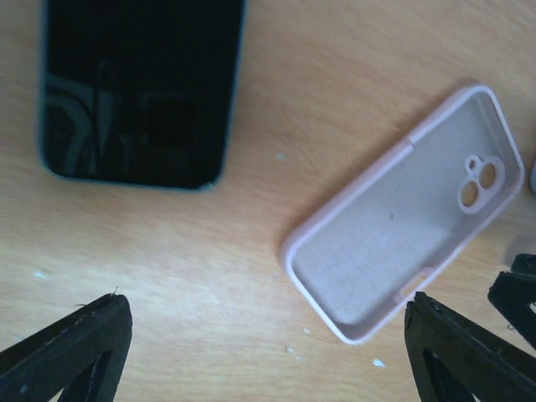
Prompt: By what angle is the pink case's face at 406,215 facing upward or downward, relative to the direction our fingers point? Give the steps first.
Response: Normal (right, down, forward): [0.33, 0.20, -0.92]
Fingers: [0.01, -0.44, 0.90]
Result: 14° up

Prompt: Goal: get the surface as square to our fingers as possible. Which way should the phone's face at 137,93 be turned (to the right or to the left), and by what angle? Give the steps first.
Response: Normal (right, down, forward): [0.31, 0.19, -0.93]
Fingers: [0.01, -0.44, 0.90]
Result: Turn it 19° left

